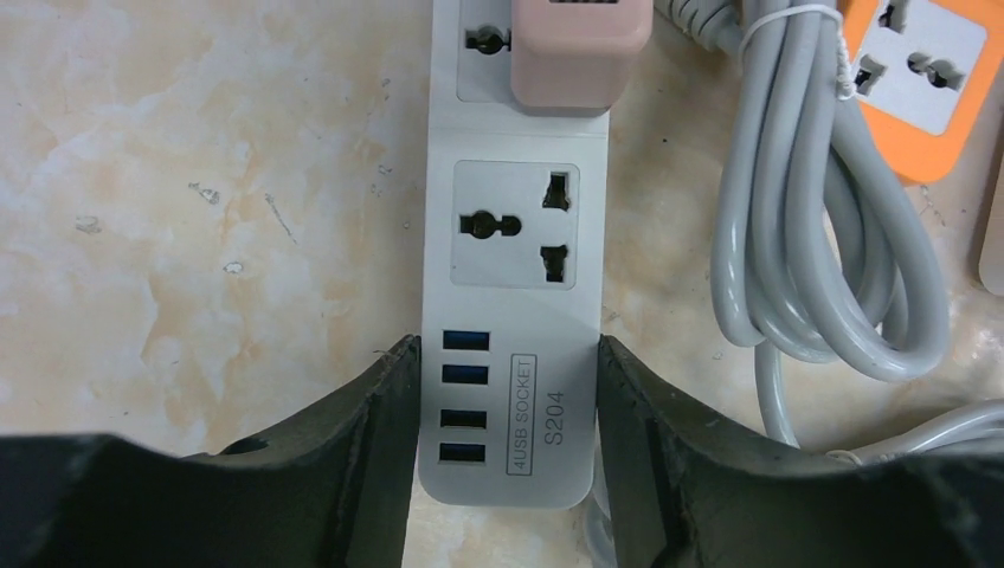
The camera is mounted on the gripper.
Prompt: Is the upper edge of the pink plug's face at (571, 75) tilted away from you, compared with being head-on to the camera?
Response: no

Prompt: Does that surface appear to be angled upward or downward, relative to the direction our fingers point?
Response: downward

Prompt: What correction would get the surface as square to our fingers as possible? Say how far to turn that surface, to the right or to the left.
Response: turn it to the right by 2°

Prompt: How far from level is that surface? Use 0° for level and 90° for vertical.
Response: 84°

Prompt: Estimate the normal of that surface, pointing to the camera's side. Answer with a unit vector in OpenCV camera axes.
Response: [-0.03, 1.00, -0.04]

